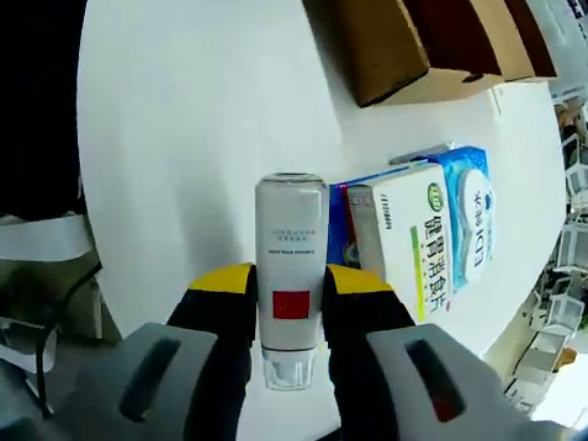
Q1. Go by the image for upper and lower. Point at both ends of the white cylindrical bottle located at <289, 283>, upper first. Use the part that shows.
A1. <291, 174> and <286, 390>

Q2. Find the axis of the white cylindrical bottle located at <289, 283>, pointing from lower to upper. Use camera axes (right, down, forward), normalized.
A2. (0.01, -0.97, -0.24)

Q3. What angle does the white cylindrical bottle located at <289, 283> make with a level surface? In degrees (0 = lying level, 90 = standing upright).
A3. 7°

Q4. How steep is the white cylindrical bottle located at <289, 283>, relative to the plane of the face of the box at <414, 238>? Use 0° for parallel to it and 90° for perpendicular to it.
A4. 8°

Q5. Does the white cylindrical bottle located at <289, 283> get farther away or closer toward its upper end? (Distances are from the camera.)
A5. closer

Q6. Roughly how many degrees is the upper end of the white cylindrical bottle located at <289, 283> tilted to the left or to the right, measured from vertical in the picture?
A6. 1° to the right

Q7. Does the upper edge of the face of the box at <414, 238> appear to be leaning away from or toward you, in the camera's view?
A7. toward me

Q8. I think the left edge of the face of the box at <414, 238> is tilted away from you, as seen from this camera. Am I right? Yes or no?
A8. no

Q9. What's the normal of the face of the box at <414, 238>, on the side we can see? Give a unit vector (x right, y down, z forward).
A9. (0.31, 0.08, -0.95)

